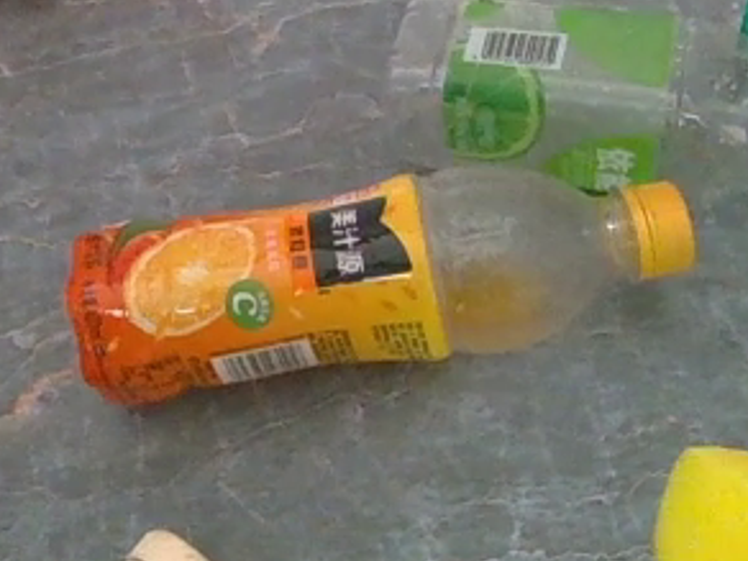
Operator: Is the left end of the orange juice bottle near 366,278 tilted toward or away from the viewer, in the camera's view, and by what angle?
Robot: 1 degree toward the viewer
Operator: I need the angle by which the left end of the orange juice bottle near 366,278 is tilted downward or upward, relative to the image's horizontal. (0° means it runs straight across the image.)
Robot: 9 degrees downward
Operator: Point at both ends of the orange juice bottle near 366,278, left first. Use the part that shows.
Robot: 70,324 and 693,227
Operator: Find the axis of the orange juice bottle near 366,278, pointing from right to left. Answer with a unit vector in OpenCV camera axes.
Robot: (-0.99, 0.17, -0.03)
